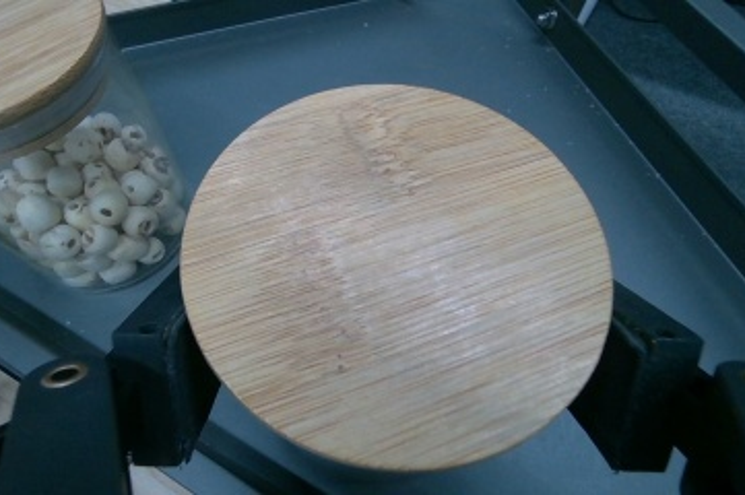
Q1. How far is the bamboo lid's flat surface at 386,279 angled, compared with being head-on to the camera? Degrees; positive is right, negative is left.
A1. 6

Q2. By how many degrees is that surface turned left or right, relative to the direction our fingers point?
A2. left by 1°

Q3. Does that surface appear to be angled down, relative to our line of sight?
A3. no

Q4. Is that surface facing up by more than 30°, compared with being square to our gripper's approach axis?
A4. yes

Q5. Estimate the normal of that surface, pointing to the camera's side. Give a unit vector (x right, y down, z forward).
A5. (0.06, -0.43, -0.90)

